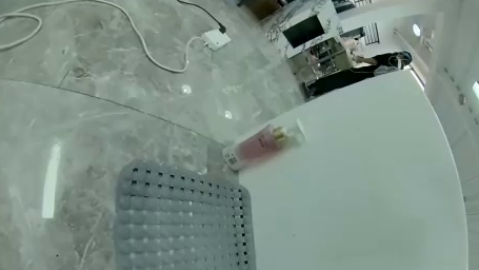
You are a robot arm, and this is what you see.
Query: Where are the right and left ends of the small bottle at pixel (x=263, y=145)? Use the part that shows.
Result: (x=303, y=128) and (x=226, y=163)
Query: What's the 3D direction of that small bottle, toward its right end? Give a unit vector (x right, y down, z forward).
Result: x=0.78, y=-0.43, z=-0.45
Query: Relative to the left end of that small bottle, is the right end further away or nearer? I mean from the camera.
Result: nearer
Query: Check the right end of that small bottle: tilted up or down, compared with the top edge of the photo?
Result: up
